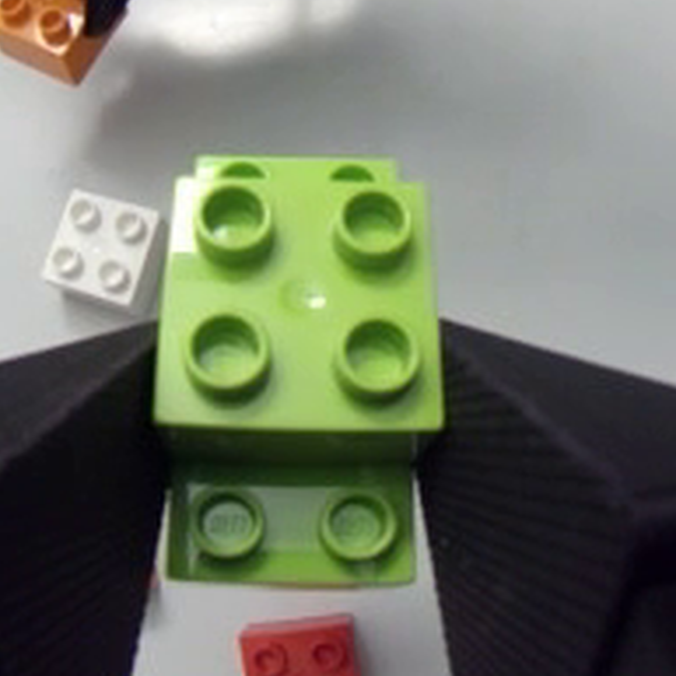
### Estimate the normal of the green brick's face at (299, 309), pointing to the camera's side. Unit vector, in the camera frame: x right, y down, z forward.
[0.04, -0.31, -0.95]

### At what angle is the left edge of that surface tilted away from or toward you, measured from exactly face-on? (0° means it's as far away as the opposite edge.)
0°

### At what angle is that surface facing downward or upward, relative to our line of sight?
Upward by 20°

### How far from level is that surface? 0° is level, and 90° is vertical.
9°

